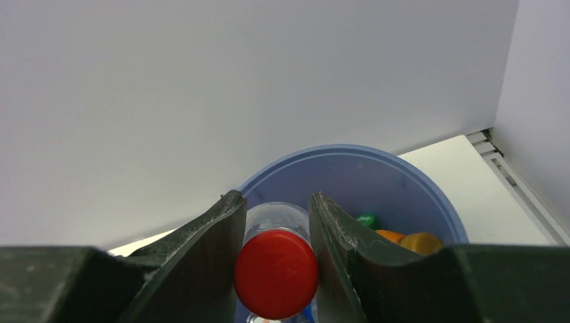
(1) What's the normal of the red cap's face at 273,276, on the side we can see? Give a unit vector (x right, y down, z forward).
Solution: x=-0.01, y=-0.28, z=-0.96
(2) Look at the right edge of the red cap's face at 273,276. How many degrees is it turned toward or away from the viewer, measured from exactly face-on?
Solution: 2 degrees toward
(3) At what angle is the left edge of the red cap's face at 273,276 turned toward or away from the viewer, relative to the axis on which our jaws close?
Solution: 1 degree away
